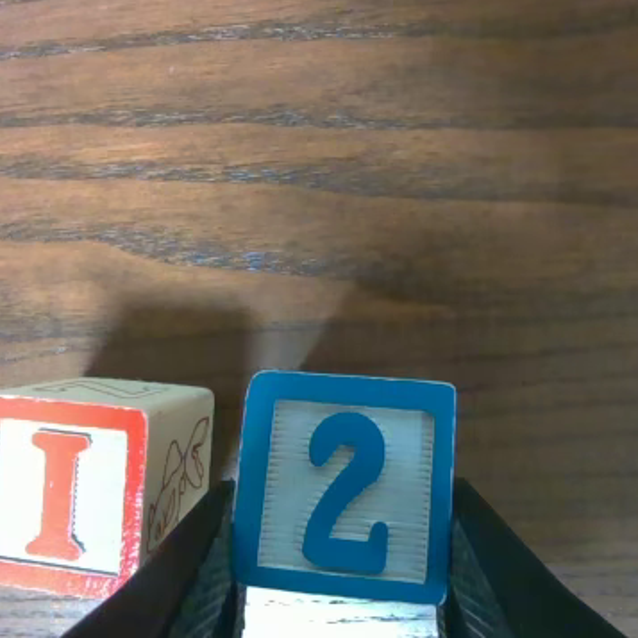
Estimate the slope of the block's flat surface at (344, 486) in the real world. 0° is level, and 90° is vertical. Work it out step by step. Normal (right, down, forward): x=-0.09, y=-0.10, z=-0.99
Up: x=-0.16, y=-0.02, z=-0.99
Result: 6°
